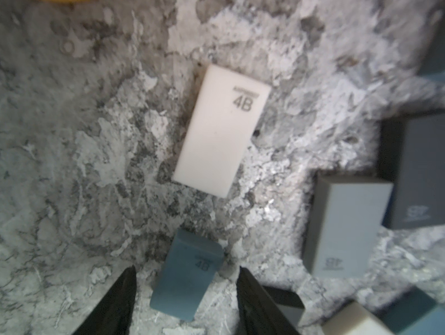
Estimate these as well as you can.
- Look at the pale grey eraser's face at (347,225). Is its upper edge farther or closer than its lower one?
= Closer
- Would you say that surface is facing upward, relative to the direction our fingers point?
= Yep
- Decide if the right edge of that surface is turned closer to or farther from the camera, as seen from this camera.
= Farther
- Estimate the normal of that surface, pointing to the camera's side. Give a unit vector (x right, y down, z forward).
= x=0.16, y=0.28, z=-0.95
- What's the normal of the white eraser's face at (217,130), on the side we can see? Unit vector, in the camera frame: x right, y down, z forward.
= x=0.12, y=0.30, z=-0.95
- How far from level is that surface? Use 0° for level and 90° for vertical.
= 1°
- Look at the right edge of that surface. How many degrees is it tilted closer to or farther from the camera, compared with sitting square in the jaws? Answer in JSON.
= {"direction": "closer", "degrees": 4}
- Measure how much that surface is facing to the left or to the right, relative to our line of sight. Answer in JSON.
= {"direction": "right", "degrees": 6}
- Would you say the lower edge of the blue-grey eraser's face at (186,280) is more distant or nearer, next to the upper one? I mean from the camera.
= More distant
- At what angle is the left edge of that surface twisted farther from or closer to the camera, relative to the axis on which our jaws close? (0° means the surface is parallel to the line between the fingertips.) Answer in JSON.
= {"direction": "farther", "degrees": 4}
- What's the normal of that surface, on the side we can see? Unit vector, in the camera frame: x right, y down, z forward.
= x=0.14, y=0.28, z=-0.95
